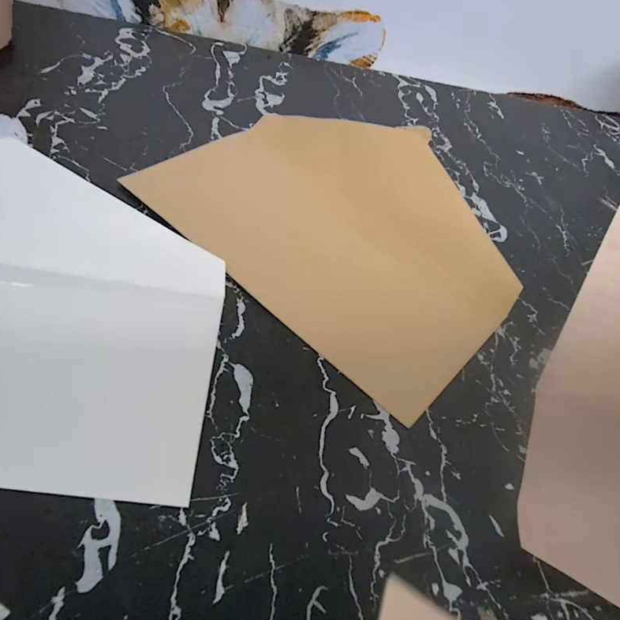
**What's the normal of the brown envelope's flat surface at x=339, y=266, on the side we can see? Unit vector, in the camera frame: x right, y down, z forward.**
(0.15, -0.67, -0.72)

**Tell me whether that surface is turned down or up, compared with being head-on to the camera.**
Up

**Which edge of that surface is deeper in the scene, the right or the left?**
The right edge

